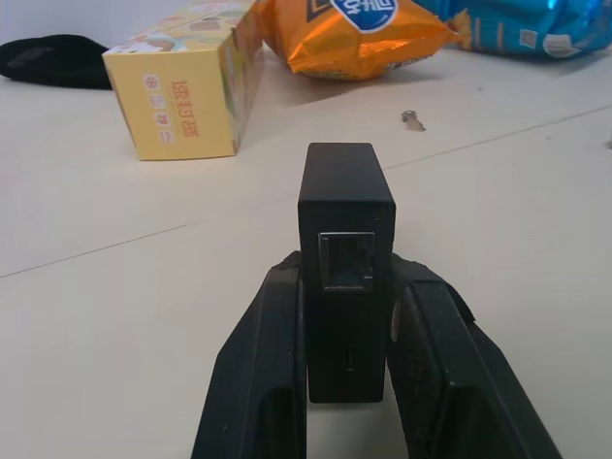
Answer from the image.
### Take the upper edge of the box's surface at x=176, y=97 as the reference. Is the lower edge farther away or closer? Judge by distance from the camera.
Farther away.

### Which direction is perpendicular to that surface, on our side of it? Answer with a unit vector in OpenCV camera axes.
[-0.02, 0.57, -0.82]

